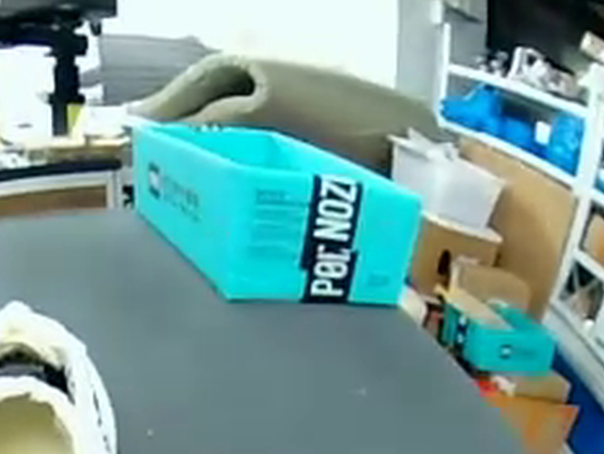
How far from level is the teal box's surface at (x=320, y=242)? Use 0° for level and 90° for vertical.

90 degrees

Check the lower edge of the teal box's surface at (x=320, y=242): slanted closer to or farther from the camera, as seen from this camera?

Farther from the camera

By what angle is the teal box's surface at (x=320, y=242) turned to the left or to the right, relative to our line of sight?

To the right by 32 degrees

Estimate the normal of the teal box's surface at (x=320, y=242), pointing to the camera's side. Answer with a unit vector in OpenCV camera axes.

x=0.48, y=0.32, z=-0.82

